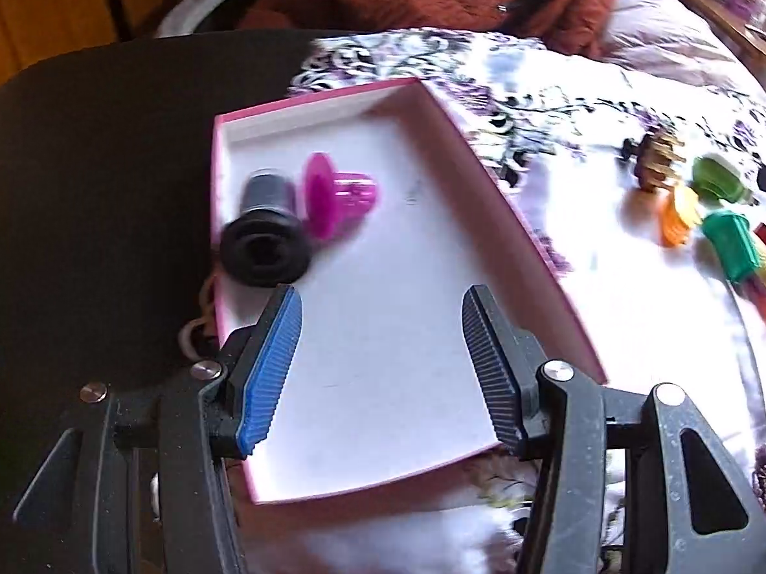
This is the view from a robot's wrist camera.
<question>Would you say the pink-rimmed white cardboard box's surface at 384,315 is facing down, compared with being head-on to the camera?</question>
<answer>No</answer>
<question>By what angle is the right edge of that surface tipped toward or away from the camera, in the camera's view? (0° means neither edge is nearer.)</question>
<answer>0 degrees</answer>
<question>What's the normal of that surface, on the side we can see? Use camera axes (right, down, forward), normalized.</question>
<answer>(0.00, -0.47, -0.88)</answer>
